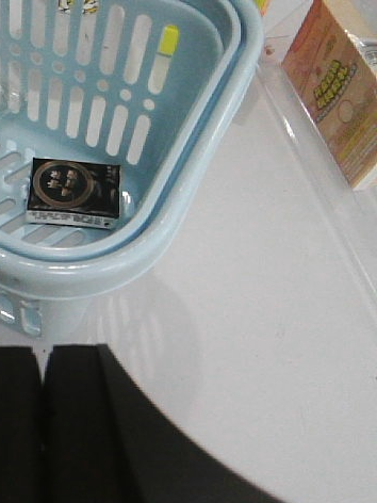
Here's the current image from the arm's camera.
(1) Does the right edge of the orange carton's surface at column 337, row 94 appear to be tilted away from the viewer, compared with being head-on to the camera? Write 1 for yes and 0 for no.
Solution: 0
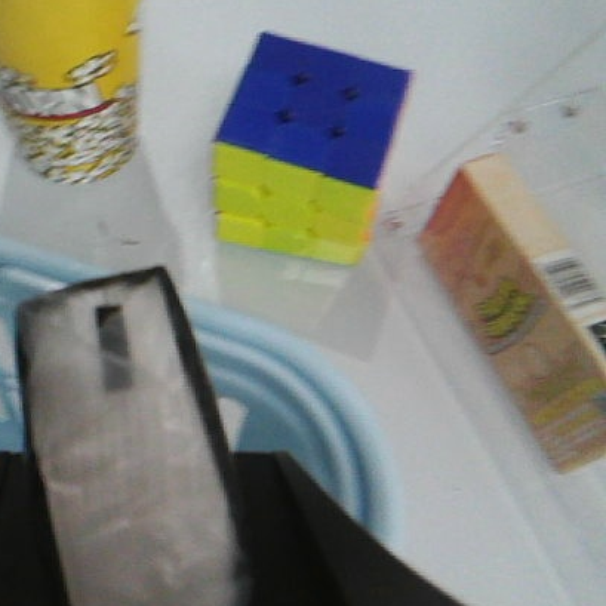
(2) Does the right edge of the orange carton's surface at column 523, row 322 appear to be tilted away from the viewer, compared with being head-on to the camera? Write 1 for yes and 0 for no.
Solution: 0
